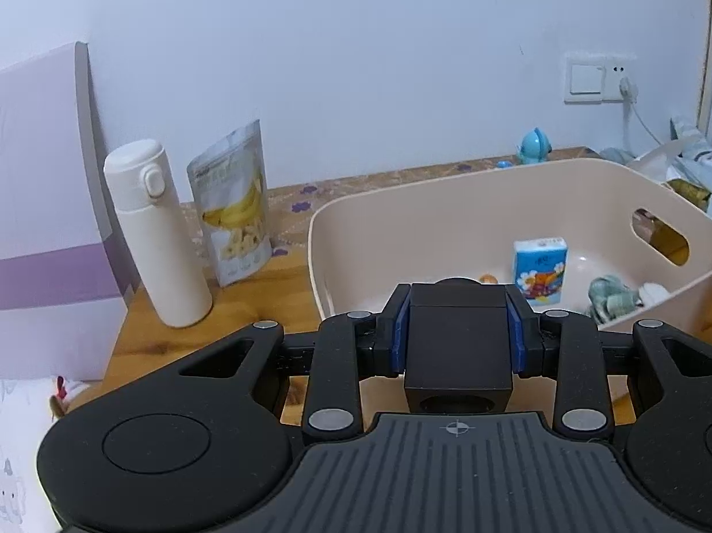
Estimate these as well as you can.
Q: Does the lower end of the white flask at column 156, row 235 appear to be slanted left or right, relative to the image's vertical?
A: Right.
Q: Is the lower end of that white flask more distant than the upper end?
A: Yep.
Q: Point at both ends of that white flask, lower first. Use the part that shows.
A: column 191, row 324 and column 130, row 142
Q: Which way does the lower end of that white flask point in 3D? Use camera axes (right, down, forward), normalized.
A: (0.10, 0.80, 0.59)
